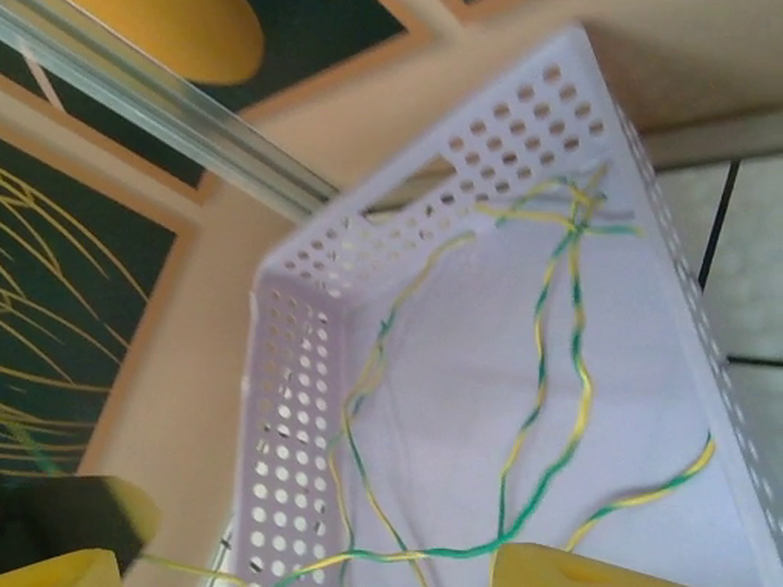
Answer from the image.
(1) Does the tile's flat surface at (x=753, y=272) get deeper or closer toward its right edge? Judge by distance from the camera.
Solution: Closer
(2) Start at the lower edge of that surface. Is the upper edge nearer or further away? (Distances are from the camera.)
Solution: Further away
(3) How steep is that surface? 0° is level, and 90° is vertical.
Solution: 1 degree
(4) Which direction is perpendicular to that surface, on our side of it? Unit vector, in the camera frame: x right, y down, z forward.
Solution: x=-0.66, y=-0.42, z=-0.62
